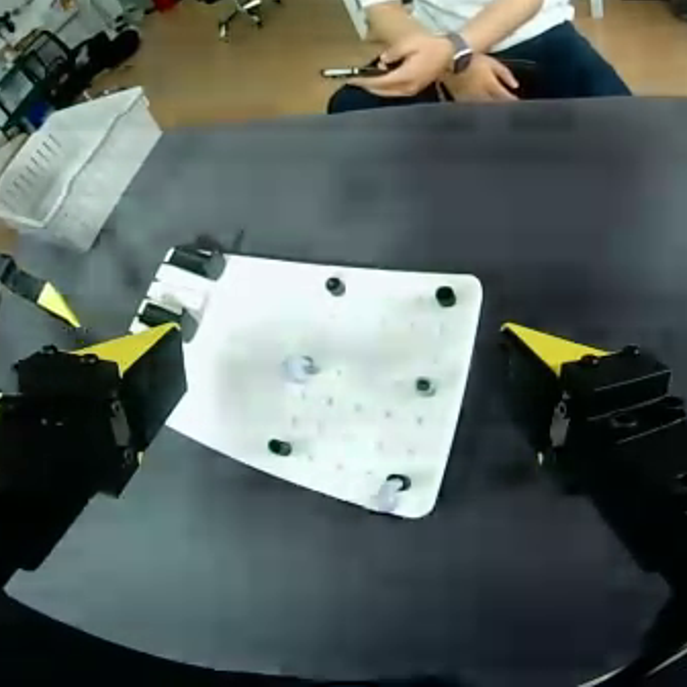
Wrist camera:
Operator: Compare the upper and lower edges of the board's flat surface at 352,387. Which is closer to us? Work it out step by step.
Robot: Normal (right, down, forward): x=-0.38, y=-0.35, z=-0.86
Result: lower
